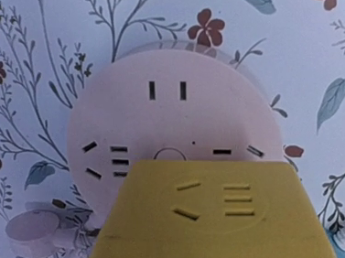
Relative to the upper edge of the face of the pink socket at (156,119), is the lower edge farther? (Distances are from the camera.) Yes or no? Yes
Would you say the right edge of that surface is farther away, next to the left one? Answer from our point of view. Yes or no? No
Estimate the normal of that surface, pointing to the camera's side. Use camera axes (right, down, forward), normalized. x=-0.12, y=0.35, z=-0.93
